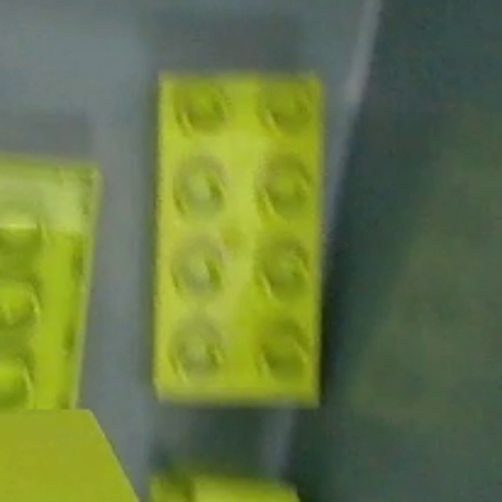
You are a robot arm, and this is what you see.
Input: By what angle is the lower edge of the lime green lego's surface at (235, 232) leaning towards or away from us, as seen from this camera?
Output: 4° towards us
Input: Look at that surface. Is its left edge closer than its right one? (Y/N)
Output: Y
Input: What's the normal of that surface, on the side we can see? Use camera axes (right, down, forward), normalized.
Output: (0.19, -0.04, -0.98)
